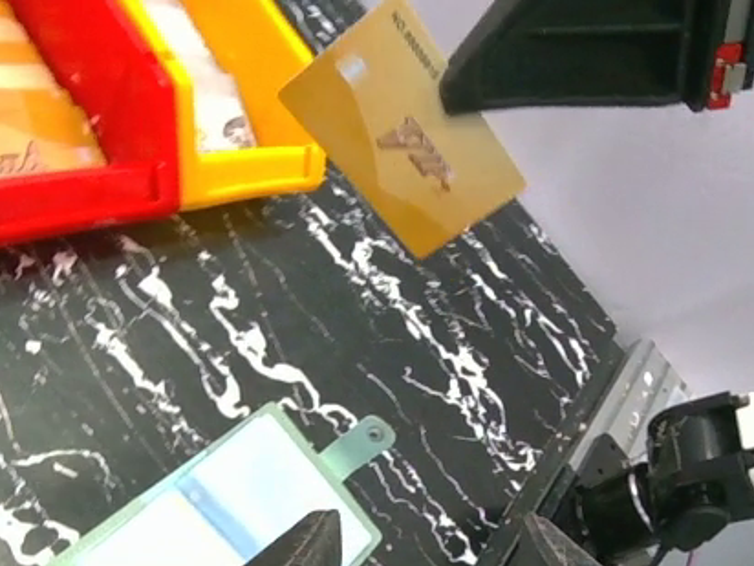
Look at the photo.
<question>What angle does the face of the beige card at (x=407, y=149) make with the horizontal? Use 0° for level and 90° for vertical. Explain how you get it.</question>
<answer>Normal (right, down, forward): [-0.12, 0.45, -0.89]
Up: [0.58, -0.54, -0.61]
Result: 77°</answer>
